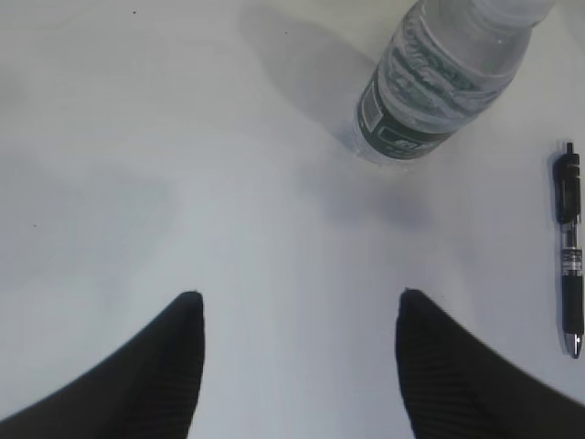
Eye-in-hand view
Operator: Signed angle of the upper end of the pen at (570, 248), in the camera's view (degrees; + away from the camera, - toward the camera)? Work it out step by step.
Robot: Ends: upper (566, 142); lower (574, 358)
Axis, lower to upper (right, down, forward): [0.04, -0.99, 0.11]
Result: 4
